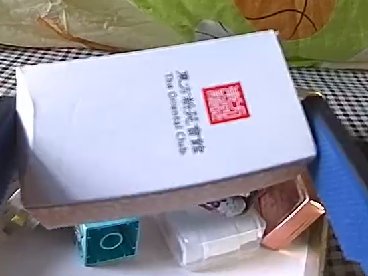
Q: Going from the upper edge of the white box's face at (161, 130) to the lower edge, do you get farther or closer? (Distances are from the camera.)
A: closer
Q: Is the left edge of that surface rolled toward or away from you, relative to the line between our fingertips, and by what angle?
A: away from me by 2 deg
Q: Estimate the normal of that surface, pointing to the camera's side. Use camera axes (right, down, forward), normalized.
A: (0.03, -0.29, -0.96)
